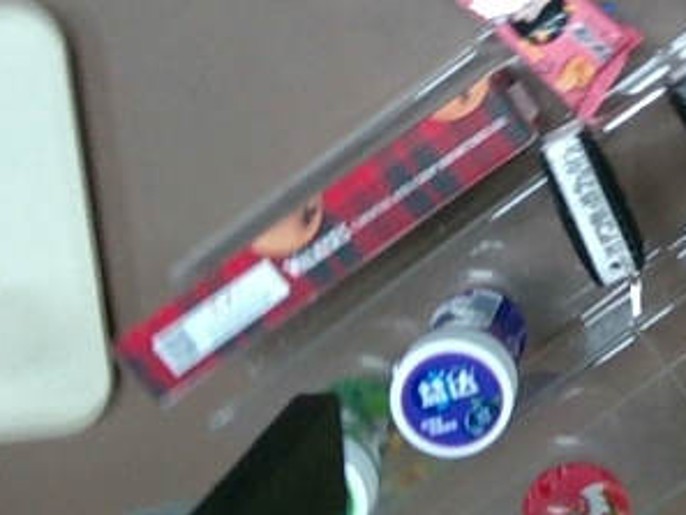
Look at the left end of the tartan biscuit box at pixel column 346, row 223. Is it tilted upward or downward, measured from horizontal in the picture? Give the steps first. Ends: left column 135, row 376; right column 526, row 93
Result: Down.
